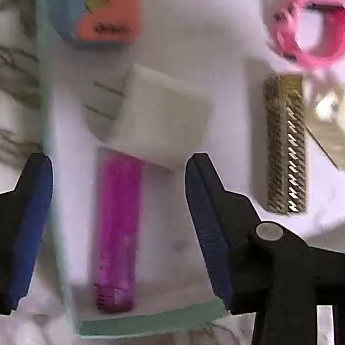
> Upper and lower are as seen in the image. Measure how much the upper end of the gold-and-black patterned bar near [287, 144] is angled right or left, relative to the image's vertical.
2° left
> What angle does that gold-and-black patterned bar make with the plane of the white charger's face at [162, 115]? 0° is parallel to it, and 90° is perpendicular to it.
1°
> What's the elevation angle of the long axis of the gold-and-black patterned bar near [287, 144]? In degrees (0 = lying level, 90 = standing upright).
1°
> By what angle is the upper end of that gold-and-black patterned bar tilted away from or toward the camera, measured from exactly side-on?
1° toward
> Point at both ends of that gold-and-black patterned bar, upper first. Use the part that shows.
[282, 73] and [287, 214]
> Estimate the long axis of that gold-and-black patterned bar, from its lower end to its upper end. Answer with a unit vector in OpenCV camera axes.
(-0.02, -1.00, -0.08)
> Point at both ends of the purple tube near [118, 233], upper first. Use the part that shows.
[122, 151] and [113, 313]
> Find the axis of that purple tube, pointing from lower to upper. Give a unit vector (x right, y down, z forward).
(0.03, -1.00, 0.01)
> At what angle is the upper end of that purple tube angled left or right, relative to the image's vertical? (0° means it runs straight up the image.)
3° right
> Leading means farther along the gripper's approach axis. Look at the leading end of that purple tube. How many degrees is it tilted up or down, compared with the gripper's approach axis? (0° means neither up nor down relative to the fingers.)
58° up
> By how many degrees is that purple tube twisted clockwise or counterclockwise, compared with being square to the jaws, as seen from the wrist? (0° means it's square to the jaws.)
3° clockwise
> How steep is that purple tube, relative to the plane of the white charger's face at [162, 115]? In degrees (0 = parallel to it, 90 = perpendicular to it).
3°
